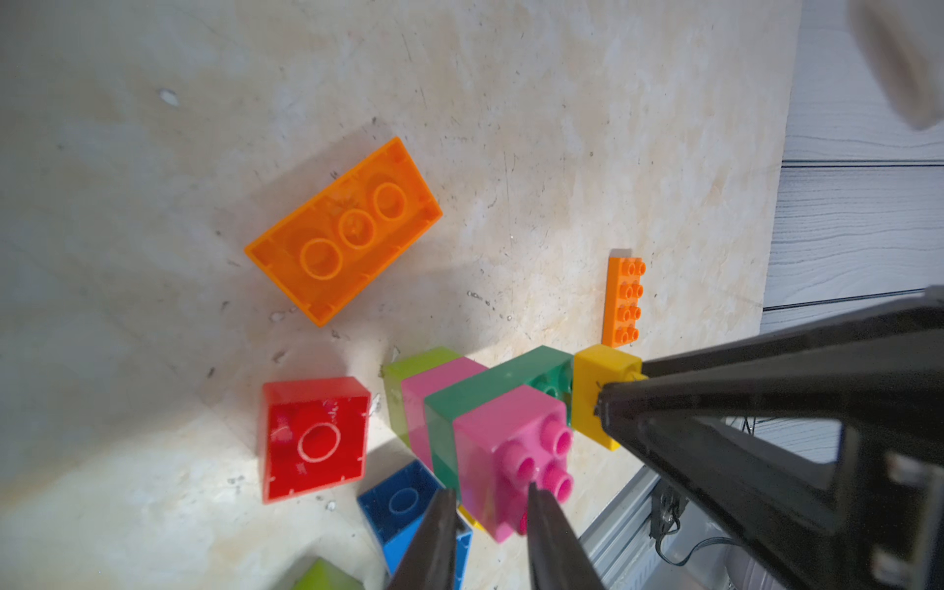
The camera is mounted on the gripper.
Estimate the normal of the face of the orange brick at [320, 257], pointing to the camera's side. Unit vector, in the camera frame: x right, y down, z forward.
(0.60, 0.15, -0.79)
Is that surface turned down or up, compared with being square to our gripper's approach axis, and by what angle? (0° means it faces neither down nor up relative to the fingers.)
Up by 13 deg
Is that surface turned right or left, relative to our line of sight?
Right
